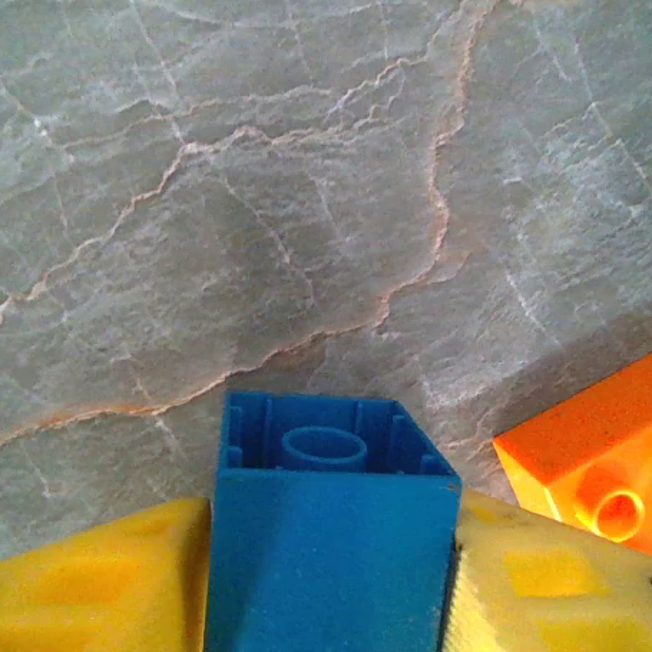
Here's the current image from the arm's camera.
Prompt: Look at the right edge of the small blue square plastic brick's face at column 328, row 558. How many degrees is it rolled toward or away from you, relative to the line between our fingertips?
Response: away from me by 6 degrees

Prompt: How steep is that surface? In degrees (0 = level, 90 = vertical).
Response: 4 degrees

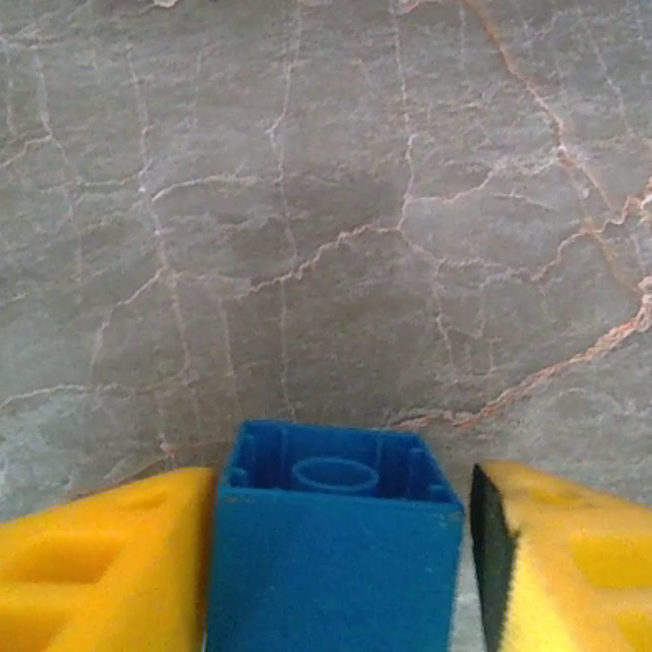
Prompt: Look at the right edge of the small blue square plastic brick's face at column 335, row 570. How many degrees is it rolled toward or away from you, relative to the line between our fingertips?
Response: 0 degrees

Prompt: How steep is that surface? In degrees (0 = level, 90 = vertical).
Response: 3 degrees

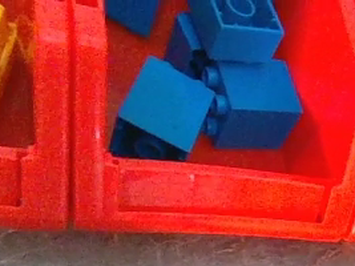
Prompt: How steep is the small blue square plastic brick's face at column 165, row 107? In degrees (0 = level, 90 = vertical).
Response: 2 degrees

